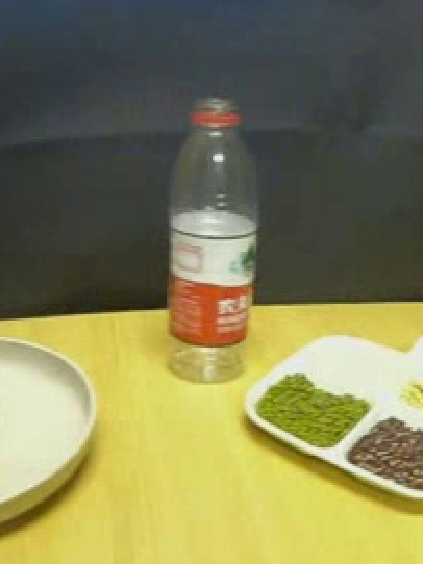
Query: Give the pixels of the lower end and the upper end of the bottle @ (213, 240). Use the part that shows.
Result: (206, 382) and (213, 98)
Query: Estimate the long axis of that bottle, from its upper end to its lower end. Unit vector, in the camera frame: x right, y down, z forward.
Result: (-0.05, 0.98, 0.21)
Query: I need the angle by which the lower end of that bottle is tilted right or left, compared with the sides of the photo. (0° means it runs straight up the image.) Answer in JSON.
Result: {"direction": "left", "degrees": 1}
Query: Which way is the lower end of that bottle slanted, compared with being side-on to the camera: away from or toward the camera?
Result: Away.
